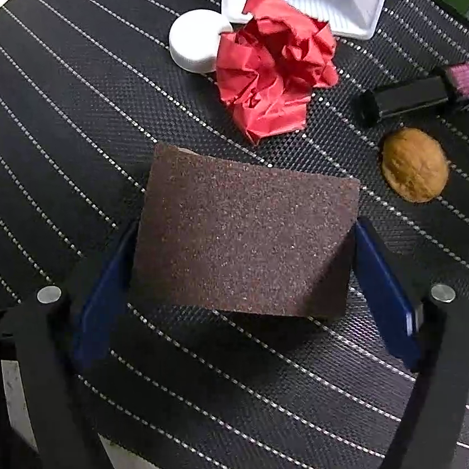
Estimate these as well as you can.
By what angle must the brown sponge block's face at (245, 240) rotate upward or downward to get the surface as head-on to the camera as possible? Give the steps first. Normal (right, down, forward): (0.13, 0.02, -0.99)
Result: turn it 2° upward
